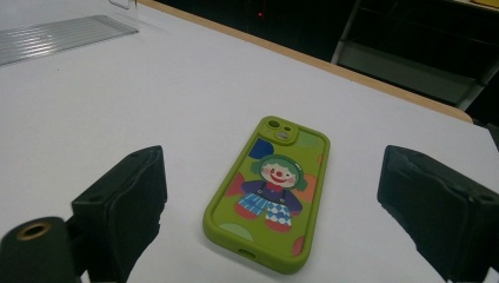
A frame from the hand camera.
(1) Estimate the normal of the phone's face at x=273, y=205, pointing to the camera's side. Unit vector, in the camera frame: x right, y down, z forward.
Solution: [0.16, -0.76, -0.63]
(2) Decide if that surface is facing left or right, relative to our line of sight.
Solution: right
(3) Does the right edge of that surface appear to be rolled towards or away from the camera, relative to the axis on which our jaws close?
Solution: away
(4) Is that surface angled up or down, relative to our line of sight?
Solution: up
